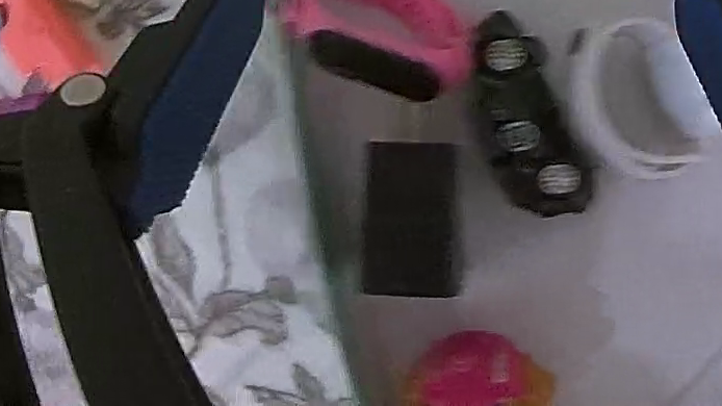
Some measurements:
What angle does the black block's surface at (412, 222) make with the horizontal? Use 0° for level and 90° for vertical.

5 degrees

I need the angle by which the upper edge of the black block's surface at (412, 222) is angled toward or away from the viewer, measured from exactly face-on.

4 degrees toward the viewer

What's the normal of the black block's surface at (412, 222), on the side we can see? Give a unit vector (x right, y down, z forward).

[-0.21, 0.04, -0.98]

